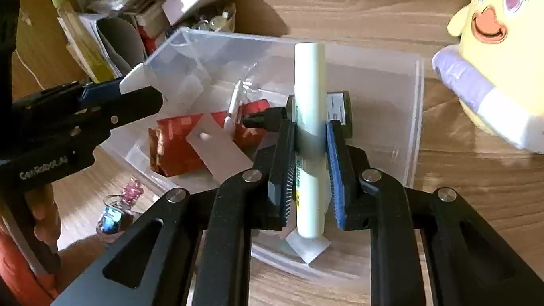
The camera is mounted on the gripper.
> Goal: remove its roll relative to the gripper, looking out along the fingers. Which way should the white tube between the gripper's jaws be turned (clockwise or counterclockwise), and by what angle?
0°.
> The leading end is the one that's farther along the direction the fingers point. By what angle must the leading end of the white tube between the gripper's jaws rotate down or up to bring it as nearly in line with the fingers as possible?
Turn it down by 68°.
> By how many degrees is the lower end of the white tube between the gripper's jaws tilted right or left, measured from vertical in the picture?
0°.
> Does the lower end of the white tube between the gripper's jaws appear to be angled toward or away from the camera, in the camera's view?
Away.
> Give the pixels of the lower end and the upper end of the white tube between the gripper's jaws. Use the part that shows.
(311,238) and (310,42)
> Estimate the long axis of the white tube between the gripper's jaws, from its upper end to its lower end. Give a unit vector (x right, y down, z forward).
x=0.01, y=0.98, z=0.22
